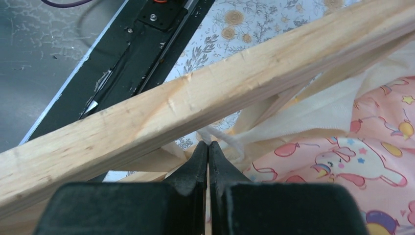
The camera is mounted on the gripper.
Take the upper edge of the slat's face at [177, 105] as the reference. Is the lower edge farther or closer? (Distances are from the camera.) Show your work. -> Normal (right, down, forward): (0.01, -0.25, -0.97)
Result: closer
